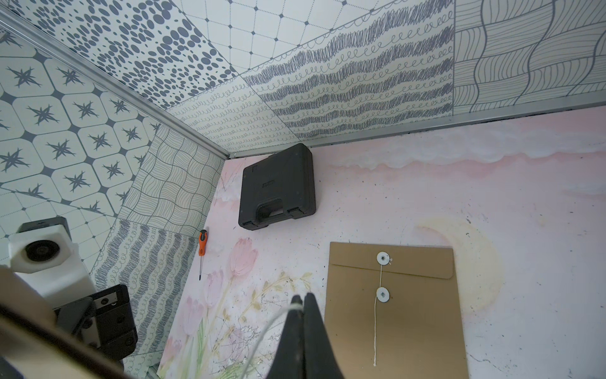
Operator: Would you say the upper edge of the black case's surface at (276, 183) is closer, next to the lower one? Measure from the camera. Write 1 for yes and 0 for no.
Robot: 0
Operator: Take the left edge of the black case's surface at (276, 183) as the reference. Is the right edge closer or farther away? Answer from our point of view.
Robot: closer
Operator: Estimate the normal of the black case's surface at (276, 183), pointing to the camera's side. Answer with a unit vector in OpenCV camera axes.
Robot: (-0.53, -0.37, -0.77)
